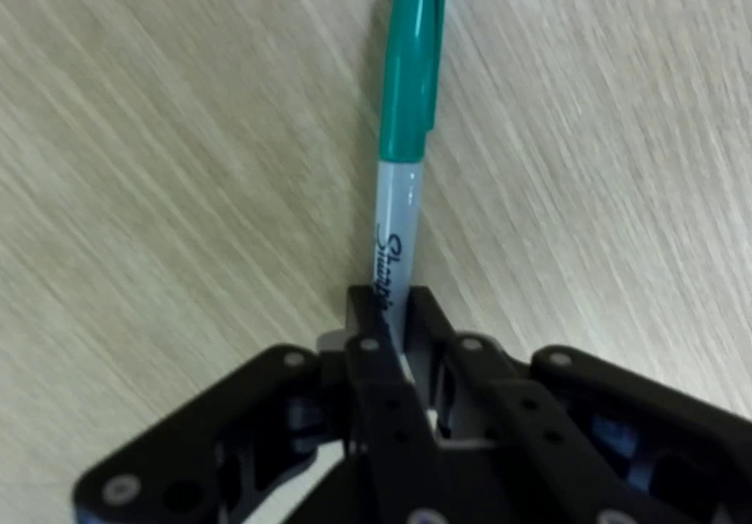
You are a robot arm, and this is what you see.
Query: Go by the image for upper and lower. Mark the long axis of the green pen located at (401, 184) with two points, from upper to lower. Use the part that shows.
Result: (417, 0) and (386, 350)
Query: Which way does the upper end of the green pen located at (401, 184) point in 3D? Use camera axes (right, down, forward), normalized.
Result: x=0.07, y=-0.93, z=-0.37
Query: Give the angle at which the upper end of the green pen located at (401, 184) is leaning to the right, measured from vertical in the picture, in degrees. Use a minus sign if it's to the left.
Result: 5
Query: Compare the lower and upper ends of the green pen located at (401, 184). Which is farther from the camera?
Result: lower
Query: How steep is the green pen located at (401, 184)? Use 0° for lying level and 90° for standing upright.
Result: 2°
